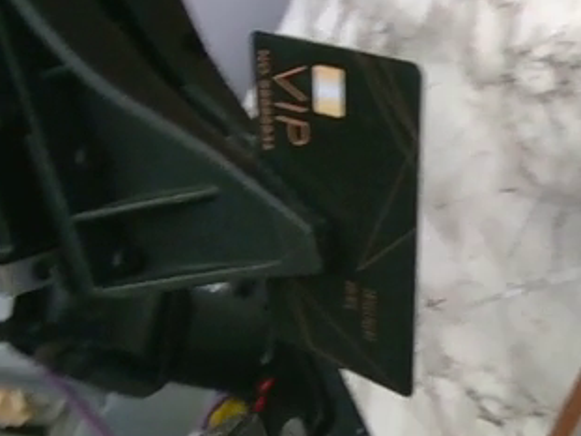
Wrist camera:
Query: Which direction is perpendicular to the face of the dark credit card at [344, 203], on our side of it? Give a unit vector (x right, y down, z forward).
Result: [-0.70, 0.30, -0.64]
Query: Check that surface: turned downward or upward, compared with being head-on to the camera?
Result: down
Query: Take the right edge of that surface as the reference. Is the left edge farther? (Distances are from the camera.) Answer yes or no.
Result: yes
